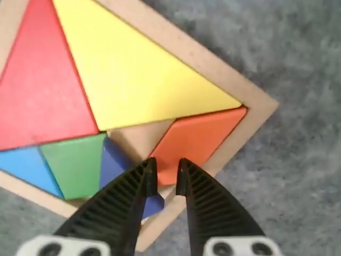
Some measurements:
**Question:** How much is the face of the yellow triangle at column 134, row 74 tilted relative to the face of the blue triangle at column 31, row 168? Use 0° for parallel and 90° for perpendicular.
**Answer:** 2°.

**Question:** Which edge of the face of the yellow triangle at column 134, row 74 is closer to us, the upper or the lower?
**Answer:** Upper.

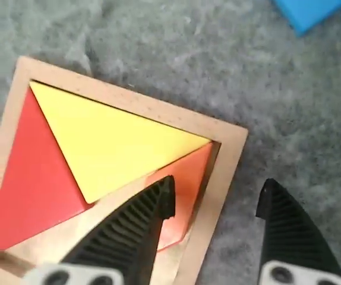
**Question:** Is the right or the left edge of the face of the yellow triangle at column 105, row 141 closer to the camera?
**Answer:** Right.

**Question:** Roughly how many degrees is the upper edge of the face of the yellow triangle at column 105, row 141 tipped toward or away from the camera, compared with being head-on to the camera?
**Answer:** Toward by 5°.

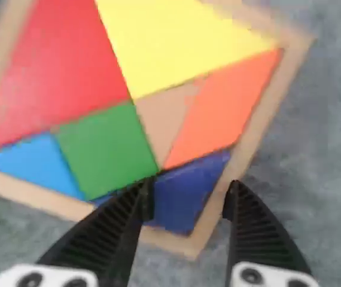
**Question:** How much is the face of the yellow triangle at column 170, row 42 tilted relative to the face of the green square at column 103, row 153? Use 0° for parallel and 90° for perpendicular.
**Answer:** 2°.

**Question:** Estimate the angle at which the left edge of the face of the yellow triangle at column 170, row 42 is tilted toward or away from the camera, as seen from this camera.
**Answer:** Toward by 8°.

